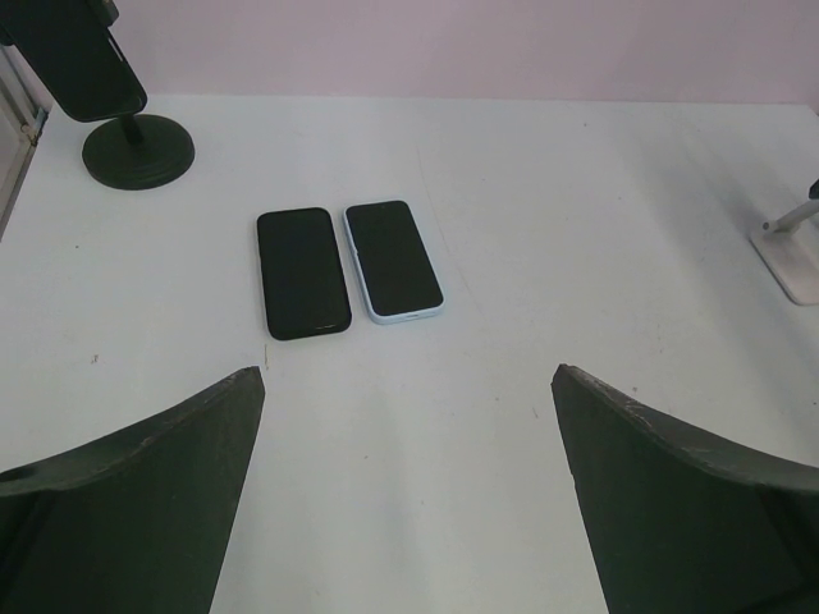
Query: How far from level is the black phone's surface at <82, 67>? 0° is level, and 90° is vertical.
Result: 87 degrees
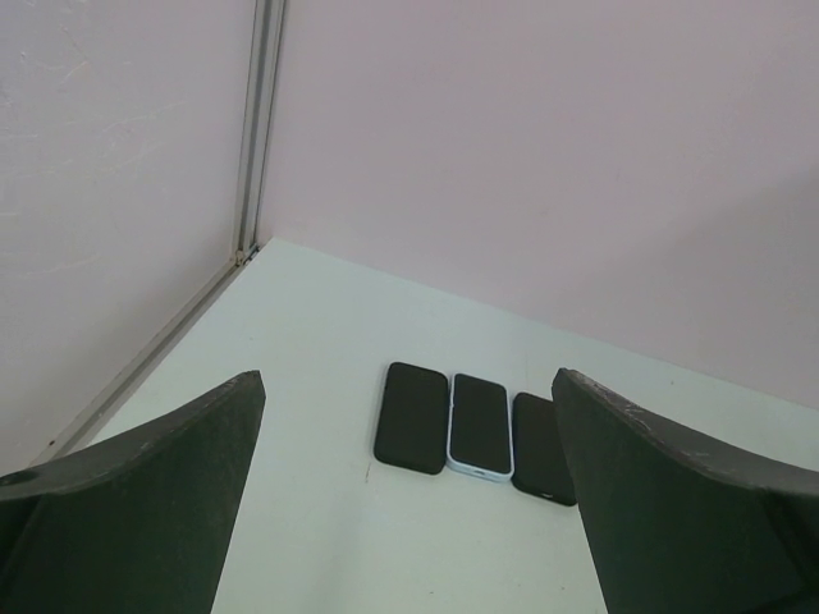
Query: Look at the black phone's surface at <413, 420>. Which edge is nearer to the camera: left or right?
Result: the left edge
